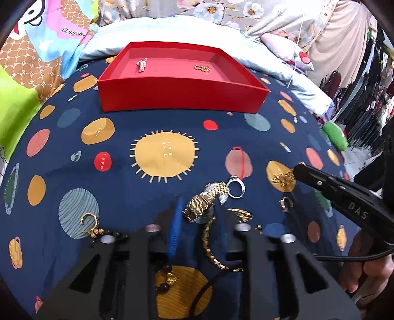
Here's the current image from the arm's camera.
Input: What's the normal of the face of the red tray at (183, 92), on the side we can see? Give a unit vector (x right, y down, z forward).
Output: (0.20, 0.84, -0.50)
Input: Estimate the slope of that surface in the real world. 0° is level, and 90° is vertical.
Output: 88 degrees
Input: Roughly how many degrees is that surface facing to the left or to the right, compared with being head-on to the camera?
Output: 9 degrees to the right
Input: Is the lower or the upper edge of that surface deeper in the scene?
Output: The lower edge
